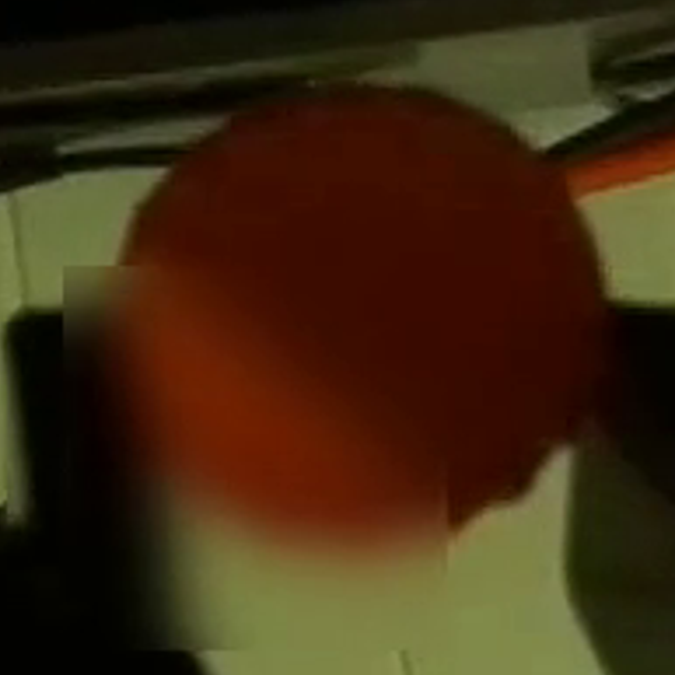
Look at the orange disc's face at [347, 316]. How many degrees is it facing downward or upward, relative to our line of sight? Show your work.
Normal (right, down, forward): x=0.11, y=-0.14, z=-0.98
Result: 8 degrees up
